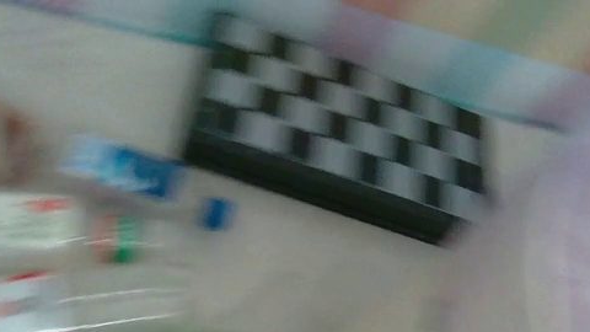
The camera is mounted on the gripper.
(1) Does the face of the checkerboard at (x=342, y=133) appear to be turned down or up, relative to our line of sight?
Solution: Up.
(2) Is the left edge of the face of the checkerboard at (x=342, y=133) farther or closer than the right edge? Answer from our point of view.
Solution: Closer.
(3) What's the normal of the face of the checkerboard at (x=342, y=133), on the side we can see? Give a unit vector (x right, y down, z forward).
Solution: (0.37, -0.54, -0.76)
